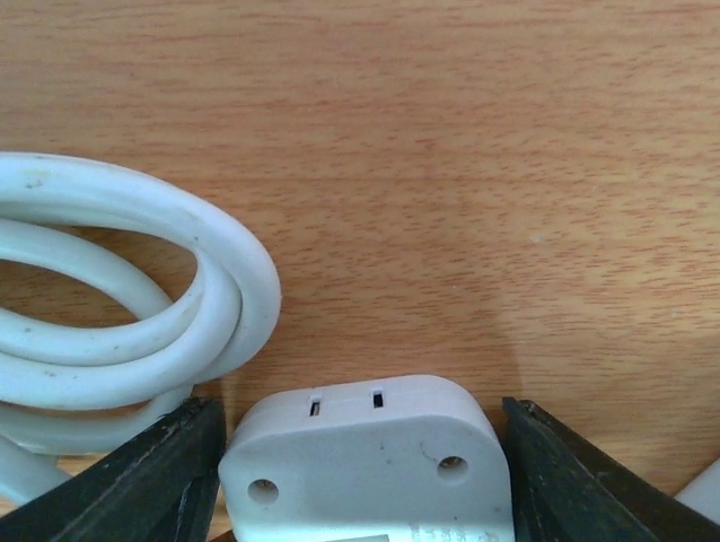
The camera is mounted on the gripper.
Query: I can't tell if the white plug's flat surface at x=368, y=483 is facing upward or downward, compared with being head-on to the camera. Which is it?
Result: Downward.
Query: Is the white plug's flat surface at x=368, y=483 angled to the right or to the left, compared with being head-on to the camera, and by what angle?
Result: To the right by 1°.
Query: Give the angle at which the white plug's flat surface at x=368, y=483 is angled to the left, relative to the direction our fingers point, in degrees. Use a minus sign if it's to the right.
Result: 0
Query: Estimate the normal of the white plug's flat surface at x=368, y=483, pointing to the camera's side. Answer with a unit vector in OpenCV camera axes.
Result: (-0.01, 0.19, -0.98)
